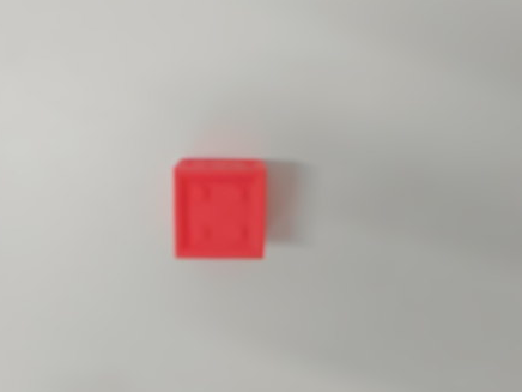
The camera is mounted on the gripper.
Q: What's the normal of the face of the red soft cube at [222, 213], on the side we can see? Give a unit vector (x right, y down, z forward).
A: x=0.10, y=0.09, z=-0.99
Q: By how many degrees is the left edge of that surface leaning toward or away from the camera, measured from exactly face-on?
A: 2° toward the camera
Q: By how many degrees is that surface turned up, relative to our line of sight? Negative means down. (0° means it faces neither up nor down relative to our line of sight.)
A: -7
